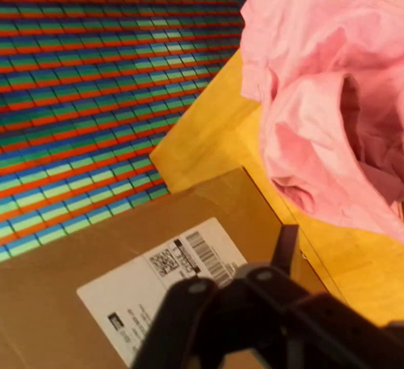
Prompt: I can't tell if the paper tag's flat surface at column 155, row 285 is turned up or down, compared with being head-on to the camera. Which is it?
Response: Up

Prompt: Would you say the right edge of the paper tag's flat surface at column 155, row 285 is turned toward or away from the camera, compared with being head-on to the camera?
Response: Away

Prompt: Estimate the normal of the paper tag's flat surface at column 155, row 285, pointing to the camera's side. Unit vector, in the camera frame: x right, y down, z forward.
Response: [0.38, -0.48, -0.79]

